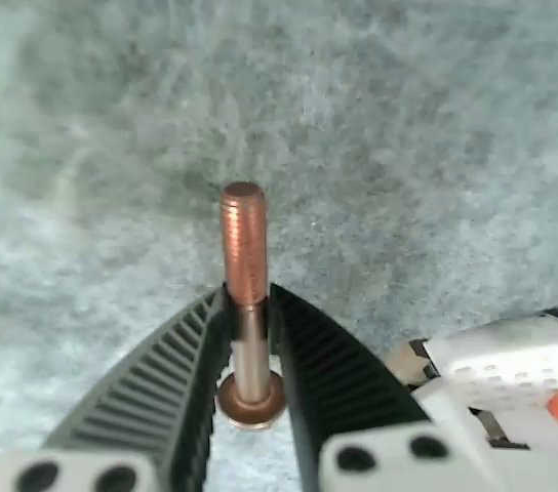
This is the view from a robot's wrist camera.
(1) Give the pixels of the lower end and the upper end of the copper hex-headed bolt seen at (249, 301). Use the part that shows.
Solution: (258, 428) and (241, 181)
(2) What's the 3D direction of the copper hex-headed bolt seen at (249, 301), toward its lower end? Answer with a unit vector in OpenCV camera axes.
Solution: x=0.02, y=0.87, z=0.49
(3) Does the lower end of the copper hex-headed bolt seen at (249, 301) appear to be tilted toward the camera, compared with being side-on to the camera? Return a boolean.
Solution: False
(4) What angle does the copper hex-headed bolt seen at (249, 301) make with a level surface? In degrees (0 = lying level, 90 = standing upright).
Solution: 4°
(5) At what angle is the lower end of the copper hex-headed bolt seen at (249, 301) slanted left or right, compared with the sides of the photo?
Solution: 4° right
